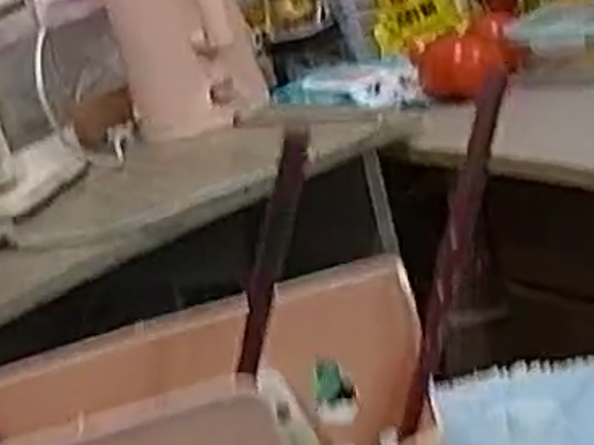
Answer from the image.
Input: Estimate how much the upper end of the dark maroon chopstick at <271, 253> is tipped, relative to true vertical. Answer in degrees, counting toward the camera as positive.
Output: 5
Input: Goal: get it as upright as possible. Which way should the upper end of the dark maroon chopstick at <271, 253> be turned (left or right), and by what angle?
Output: Turn it 28° left
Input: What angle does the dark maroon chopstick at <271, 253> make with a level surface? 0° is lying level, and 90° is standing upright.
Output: 61°
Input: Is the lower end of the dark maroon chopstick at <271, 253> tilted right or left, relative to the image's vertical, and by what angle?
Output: 13° left
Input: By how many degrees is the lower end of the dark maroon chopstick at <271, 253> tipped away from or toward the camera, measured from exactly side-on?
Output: 22° away
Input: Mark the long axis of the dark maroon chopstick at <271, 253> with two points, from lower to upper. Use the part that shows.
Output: <243, 377> and <300, 129>
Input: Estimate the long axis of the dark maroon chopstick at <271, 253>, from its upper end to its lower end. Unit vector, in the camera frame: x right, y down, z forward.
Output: (-0.22, 0.92, 0.33)
